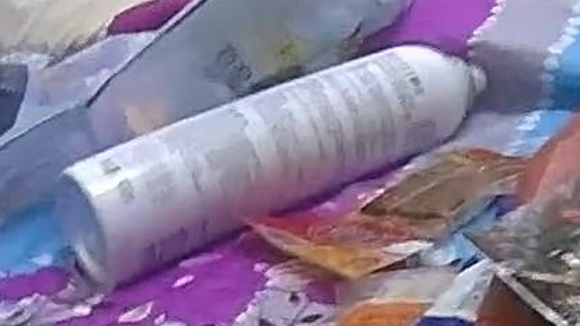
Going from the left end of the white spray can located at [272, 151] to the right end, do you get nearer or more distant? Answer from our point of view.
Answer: More distant
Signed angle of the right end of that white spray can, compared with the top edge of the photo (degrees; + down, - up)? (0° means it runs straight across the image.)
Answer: -23
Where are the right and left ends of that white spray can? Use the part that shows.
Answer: [481, 70] and [70, 246]
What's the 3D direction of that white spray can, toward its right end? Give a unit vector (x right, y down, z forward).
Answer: x=0.81, y=-0.34, z=0.48
